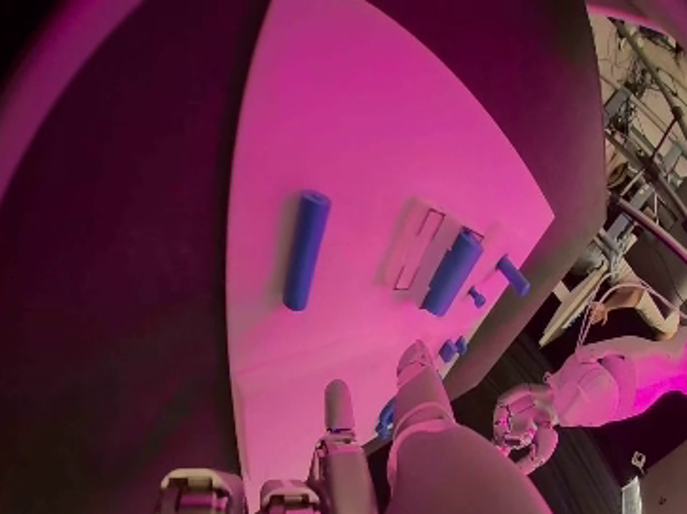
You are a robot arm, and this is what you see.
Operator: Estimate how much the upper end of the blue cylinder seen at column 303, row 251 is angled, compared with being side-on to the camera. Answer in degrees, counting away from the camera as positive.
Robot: -26
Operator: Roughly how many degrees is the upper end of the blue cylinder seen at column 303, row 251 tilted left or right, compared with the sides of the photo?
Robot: 12° right
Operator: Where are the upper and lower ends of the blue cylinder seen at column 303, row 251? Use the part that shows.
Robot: column 317, row 193 and column 293, row 310
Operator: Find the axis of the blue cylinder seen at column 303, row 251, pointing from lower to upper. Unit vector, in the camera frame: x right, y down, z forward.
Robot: [0.30, -0.86, -0.41]
